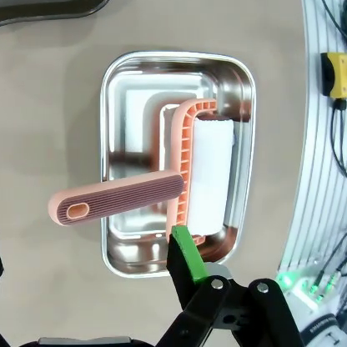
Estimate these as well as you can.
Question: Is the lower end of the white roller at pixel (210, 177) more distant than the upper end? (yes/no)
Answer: Yes

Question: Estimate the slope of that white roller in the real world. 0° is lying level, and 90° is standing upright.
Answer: 1 deg

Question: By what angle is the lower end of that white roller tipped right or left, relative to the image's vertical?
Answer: 4 deg left

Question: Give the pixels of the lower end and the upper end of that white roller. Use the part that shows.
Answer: (204, 236) and (213, 119)

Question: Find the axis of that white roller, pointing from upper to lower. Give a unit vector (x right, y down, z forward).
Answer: x=-0.04, y=0.96, z=0.28

